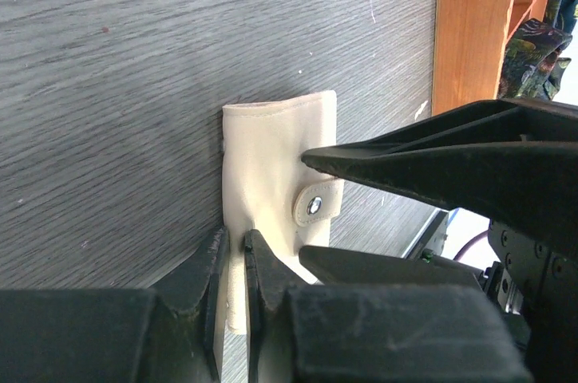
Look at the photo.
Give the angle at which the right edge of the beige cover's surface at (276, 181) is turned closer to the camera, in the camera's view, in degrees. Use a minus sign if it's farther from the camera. -42
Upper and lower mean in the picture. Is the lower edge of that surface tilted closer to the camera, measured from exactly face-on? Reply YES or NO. NO
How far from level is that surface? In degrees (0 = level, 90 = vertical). 12 degrees
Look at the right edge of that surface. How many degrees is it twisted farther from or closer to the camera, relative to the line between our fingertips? 34 degrees farther from the camera
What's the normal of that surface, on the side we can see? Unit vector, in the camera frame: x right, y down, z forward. [0.66, 0.33, -0.67]
